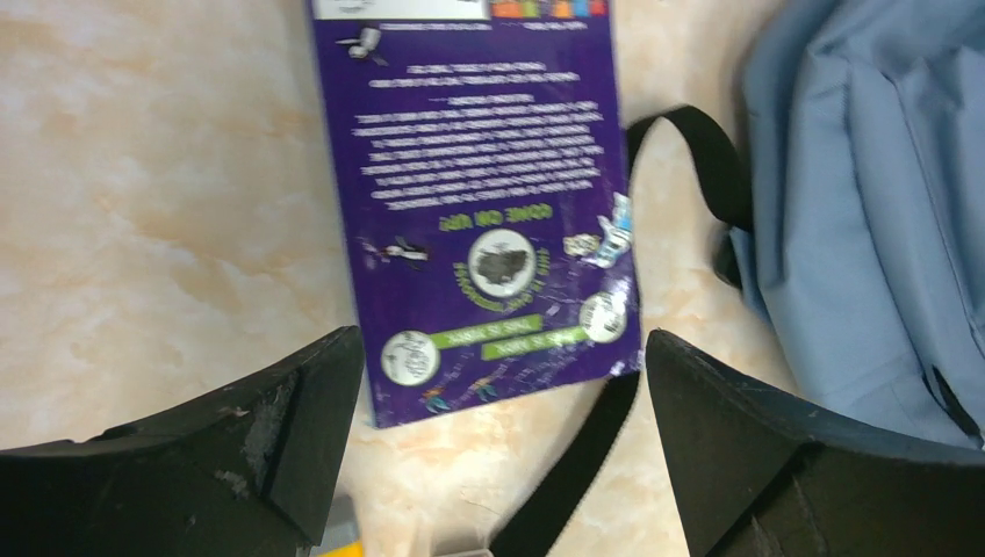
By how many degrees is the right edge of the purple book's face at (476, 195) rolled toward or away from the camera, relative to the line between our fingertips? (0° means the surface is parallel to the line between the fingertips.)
19 deg away
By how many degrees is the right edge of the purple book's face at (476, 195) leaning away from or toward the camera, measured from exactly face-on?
16 deg away
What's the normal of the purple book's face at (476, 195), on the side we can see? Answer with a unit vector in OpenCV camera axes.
x=0.31, y=0.09, z=-0.95
